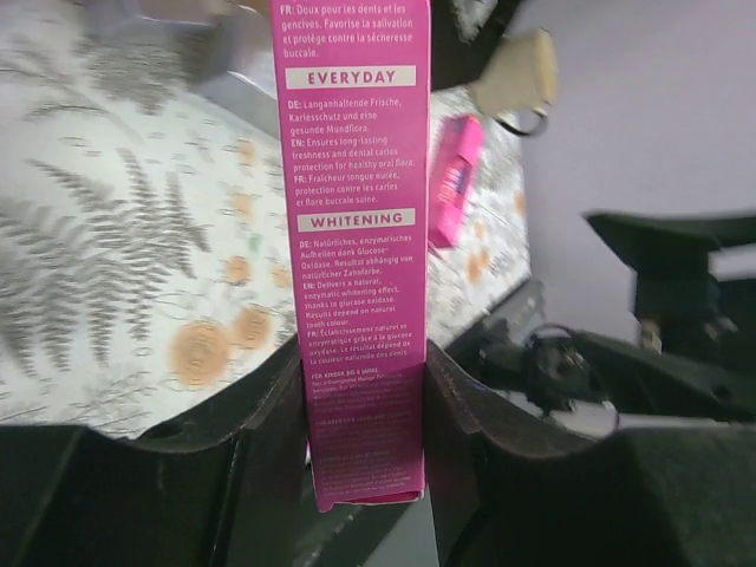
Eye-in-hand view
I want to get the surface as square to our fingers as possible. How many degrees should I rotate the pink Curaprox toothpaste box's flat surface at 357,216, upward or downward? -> Turn it down by 30°
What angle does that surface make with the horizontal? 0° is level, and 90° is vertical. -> 50°
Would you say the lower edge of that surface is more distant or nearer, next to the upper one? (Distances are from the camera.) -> More distant
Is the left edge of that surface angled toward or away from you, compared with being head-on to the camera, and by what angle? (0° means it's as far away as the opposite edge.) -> Toward by 5°
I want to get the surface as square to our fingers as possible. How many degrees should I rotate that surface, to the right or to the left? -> Turn it left by 8°
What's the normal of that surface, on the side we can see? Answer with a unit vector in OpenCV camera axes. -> x=0.13, y=0.33, z=-0.94
